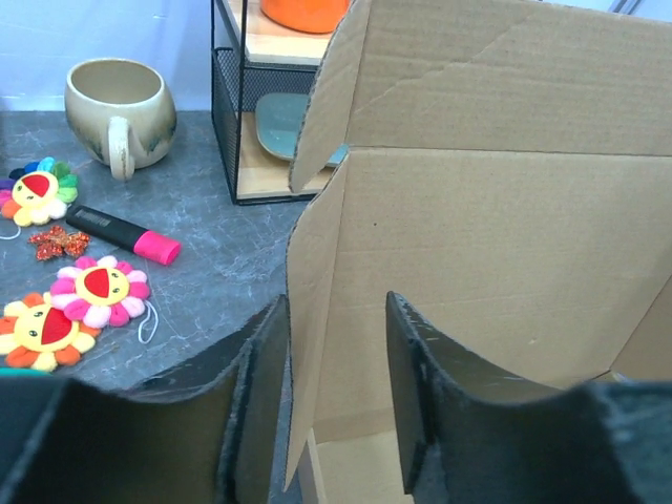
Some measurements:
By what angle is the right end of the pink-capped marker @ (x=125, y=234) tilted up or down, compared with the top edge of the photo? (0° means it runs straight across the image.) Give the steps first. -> Ends: right (x=178, y=255); left (x=67, y=211)
Result: 22 deg down
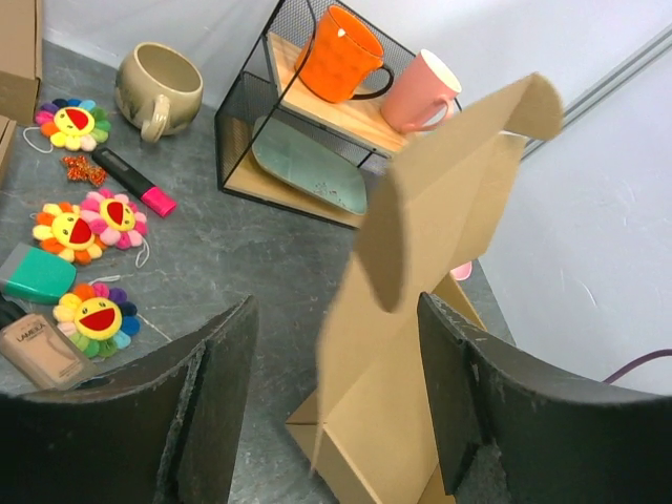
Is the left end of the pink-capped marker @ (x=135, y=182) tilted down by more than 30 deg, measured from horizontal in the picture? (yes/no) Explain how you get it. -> Ends: left (x=95, y=150); right (x=171, y=212)
Result: no
